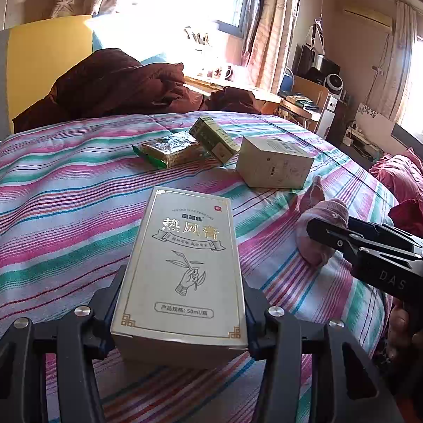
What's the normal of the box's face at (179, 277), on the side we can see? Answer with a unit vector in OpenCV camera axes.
(0.23, -0.76, -0.61)
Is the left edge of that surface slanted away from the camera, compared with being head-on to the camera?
no
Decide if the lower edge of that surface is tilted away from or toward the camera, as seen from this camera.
toward
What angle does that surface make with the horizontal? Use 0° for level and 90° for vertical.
1 deg
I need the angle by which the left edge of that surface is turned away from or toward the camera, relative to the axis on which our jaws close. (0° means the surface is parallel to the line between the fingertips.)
toward by 7 deg
